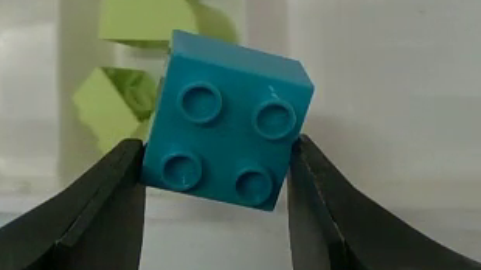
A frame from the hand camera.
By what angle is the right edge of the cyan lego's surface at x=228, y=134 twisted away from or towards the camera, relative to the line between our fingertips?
5 degrees away.
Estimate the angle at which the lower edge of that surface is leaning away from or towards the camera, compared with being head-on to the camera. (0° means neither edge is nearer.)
21 degrees away.
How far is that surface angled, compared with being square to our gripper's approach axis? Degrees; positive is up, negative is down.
35
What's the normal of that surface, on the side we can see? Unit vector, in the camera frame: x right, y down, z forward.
[0.09, 0.35, -0.93]
